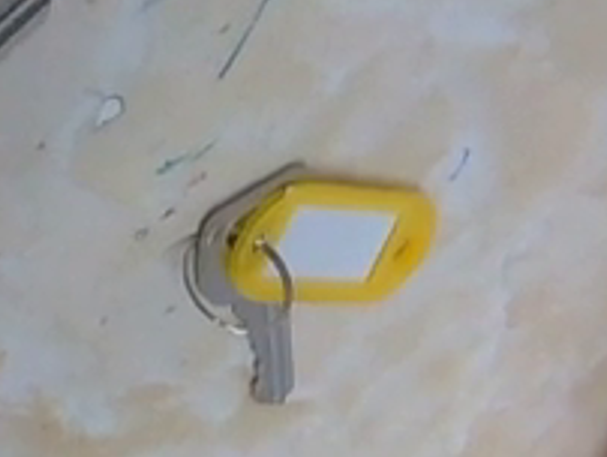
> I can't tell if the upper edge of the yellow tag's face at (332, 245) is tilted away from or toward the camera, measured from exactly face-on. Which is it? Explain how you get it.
Normal (right, down, forward): [0.70, 0.48, -0.52]
Result: Toward.
